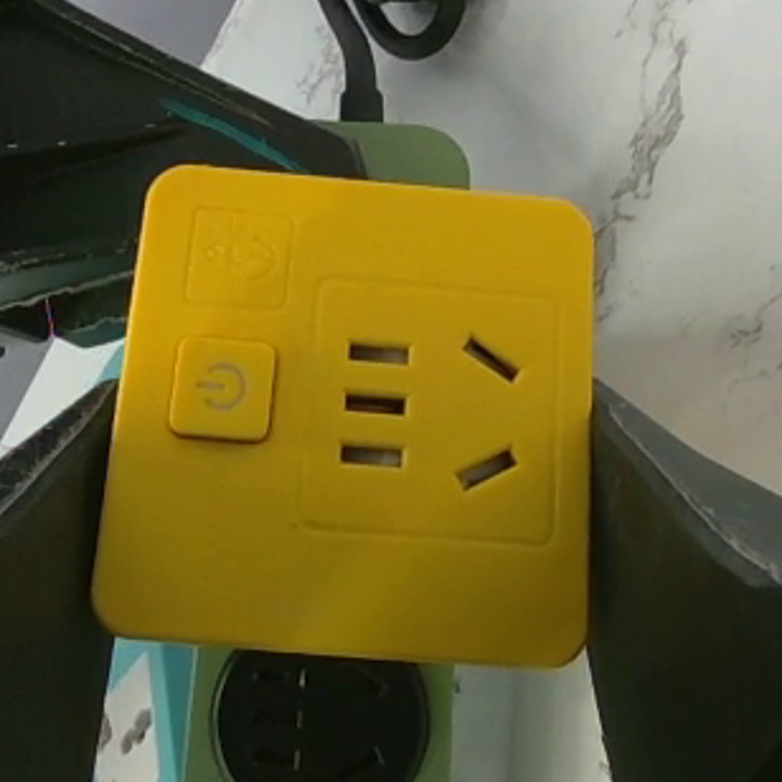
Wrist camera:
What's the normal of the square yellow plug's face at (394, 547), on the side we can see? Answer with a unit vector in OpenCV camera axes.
(0.07, -0.11, -0.99)
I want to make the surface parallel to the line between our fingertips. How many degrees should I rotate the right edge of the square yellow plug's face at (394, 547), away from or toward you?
turn it 3° toward me
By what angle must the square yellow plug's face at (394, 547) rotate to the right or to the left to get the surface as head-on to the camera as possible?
turn it 4° left
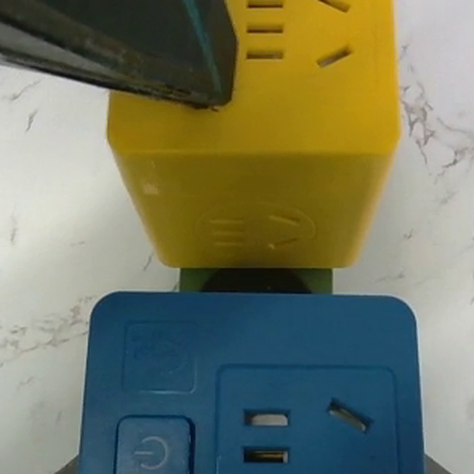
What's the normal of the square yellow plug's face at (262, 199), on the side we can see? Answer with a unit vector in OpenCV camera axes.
(-0.02, 0.85, -0.53)
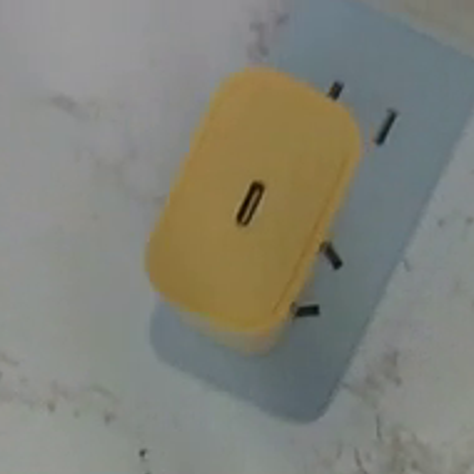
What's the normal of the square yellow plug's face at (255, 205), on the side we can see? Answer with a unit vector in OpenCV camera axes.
(-0.04, -0.20, -0.98)
